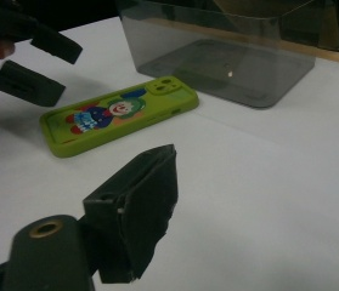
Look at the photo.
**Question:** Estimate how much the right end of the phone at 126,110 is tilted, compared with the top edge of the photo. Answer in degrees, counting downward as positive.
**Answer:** -19

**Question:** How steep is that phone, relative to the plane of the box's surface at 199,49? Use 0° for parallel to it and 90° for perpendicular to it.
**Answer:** 71 degrees

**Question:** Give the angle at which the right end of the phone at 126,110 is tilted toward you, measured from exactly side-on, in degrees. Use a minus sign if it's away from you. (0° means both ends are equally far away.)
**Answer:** -10

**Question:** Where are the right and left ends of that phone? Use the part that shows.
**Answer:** 194,86 and 44,139

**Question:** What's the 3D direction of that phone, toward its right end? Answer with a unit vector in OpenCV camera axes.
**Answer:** x=0.88, y=-0.42, z=0.24

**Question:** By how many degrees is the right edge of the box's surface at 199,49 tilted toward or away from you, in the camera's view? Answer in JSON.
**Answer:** {"direction": "toward", "degrees": 43}

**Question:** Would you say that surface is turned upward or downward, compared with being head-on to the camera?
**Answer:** down

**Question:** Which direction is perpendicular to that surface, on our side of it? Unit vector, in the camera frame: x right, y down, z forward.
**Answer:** x=-0.69, y=0.55, z=-0.48

